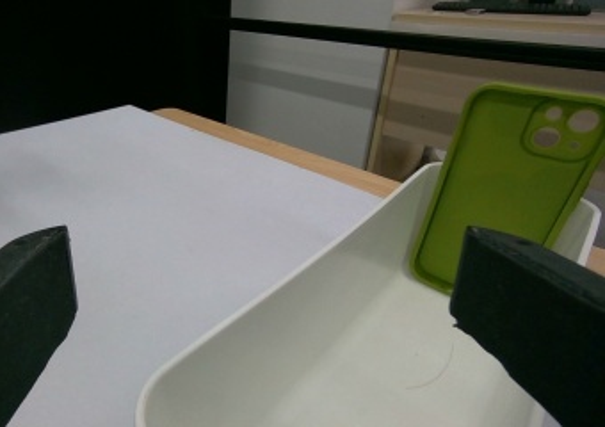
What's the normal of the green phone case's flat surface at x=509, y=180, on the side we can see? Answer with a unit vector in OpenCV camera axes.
(-0.50, 0.34, -0.80)
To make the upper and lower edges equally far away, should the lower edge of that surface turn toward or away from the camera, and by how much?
Turn it 16 degrees toward the camera
